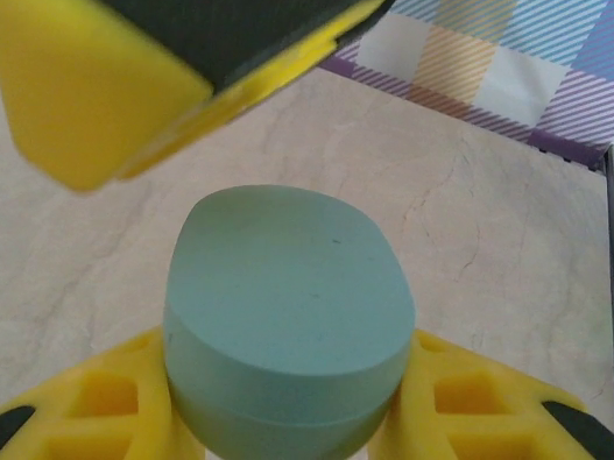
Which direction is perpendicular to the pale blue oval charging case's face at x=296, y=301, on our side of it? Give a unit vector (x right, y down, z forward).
(0.15, -0.77, -0.62)
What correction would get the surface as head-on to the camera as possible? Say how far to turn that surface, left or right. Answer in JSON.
{"turn": "left", "degrees": 11}
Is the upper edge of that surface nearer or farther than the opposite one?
Farther.
